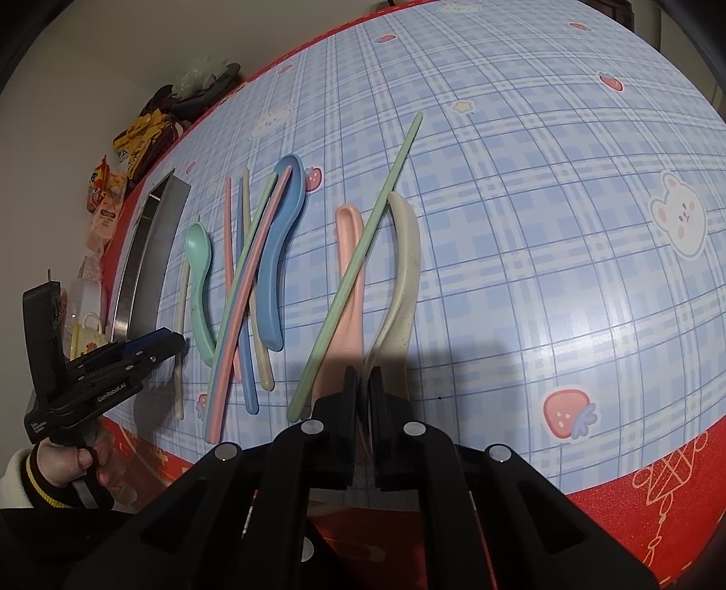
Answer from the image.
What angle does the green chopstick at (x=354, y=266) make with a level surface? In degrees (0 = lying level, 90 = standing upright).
4 degrees.

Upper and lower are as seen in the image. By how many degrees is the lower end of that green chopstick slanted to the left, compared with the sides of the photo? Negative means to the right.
23

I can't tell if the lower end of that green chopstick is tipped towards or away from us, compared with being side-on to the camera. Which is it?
Towards.

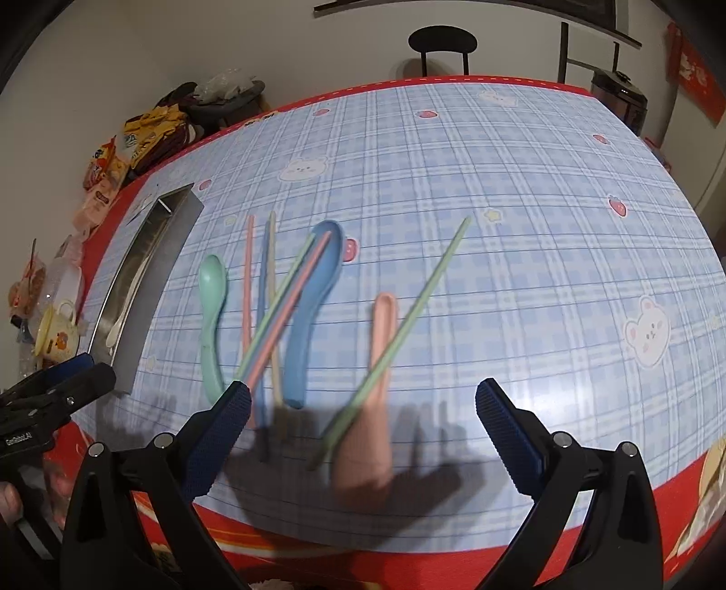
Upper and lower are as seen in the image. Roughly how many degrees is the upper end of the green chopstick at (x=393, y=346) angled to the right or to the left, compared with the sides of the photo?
Right by 33 degrees.

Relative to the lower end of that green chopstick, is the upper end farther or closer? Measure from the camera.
Farther.

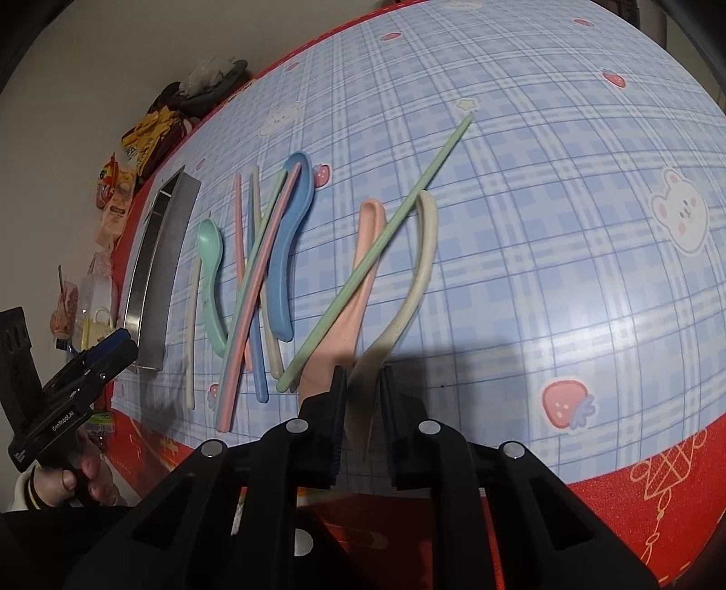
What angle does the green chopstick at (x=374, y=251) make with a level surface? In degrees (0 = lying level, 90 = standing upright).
5 degrees.

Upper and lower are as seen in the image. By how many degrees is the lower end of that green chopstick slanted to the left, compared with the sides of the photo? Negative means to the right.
35

